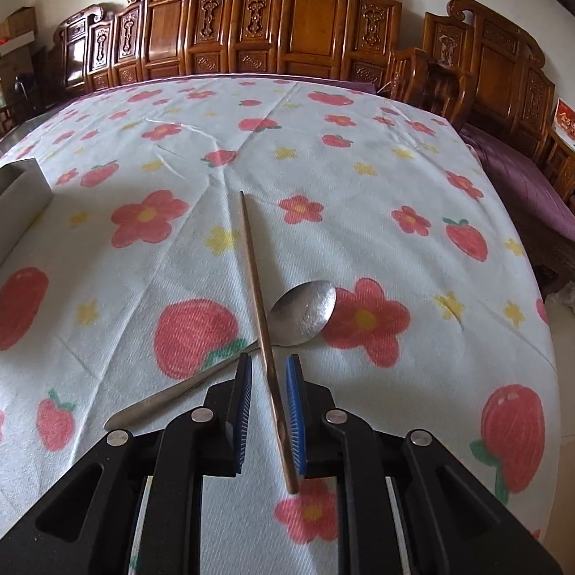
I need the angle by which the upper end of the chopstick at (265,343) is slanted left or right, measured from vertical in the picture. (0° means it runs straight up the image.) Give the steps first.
Ends: upper (240,191); lower (293,494)
Result: 10 deg left

